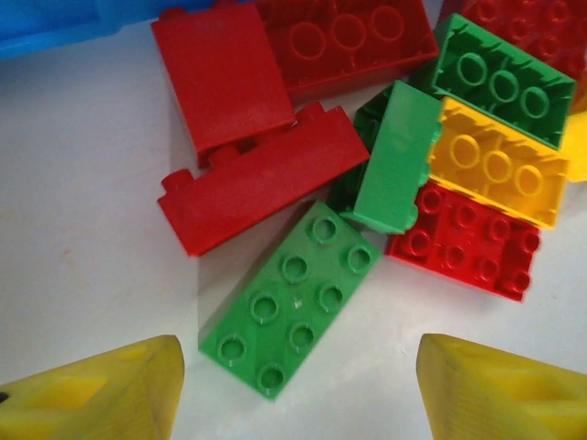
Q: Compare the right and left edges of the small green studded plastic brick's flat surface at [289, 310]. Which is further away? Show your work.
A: Normal (right, down, forward): x=0.23, y=-0.04, z=-0.97
Result: right
